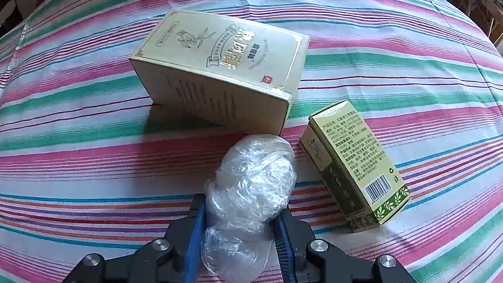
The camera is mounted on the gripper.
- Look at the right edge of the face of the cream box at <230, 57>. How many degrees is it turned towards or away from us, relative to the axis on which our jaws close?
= 3° towards
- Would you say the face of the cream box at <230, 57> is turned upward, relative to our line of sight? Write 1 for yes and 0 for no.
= 1
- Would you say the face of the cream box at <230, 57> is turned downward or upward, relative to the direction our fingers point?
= Up
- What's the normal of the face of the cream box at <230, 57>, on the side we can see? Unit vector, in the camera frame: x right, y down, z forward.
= (0.01, -0.36, -0.93)
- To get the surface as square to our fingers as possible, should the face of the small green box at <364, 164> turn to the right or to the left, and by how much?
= Turn it 2° right
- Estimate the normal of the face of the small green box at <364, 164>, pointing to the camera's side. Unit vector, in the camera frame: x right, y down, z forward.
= (0.03, -0.44, -0.90)
